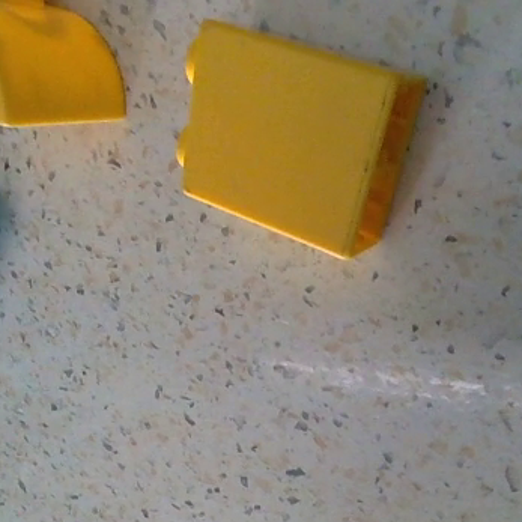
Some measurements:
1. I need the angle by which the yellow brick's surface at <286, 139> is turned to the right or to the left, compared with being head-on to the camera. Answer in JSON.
{"direction": "left", "degrees": 30}
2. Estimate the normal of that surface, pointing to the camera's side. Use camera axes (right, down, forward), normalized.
[-0.53, 0.22, -0.82]
